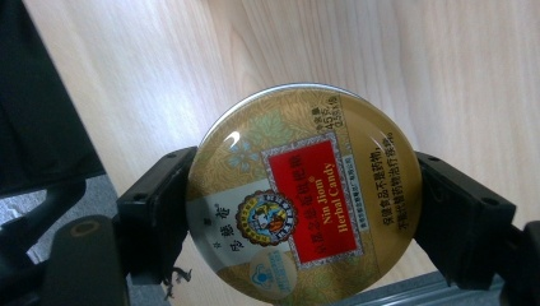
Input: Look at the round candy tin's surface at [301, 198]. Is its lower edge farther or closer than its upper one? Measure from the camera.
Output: Farther
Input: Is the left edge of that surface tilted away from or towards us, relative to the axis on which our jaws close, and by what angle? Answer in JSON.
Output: {"direction": "none", "degrees": 0}
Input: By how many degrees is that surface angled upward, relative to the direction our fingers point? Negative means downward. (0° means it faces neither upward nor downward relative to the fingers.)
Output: 6
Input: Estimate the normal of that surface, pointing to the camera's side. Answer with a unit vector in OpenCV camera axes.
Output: [0.01, 0.21, -0.98]
